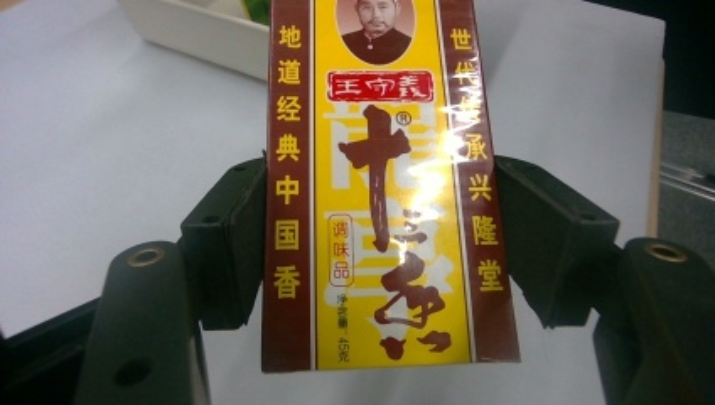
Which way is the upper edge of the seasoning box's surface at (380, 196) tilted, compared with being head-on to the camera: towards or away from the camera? away
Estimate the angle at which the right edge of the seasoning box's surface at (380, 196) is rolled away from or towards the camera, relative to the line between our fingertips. away by 3°
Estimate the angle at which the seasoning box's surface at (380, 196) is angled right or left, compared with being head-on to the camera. right by 6°
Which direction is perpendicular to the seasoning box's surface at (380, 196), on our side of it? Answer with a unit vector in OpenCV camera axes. [0.05, -0.23, -0.97]
